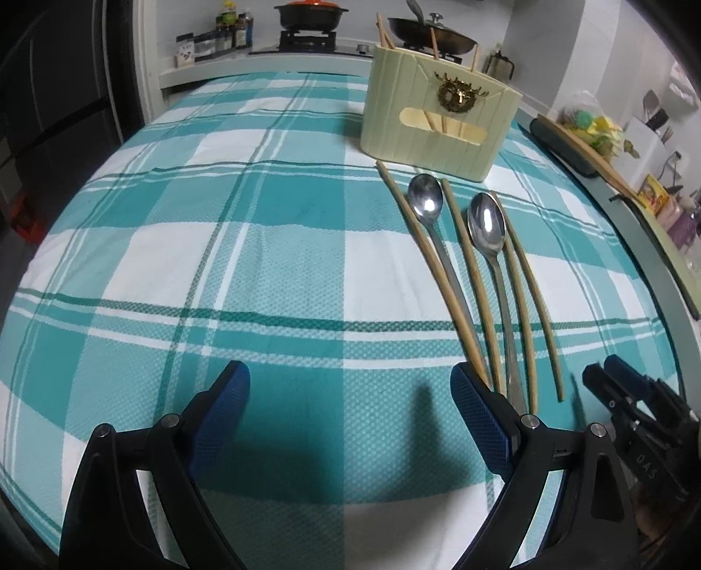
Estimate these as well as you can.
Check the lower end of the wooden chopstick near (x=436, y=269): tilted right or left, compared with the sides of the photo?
right

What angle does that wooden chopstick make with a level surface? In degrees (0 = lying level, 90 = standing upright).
1°

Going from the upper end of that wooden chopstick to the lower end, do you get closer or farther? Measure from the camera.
closer

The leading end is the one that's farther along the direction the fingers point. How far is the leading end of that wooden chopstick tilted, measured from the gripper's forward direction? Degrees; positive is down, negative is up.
-42

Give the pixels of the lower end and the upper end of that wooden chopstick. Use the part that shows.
(x=484, y=384) and (x=377, y=160)

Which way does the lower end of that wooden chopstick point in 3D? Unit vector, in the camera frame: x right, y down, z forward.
x=0.22, y=0.82, z=-0.54

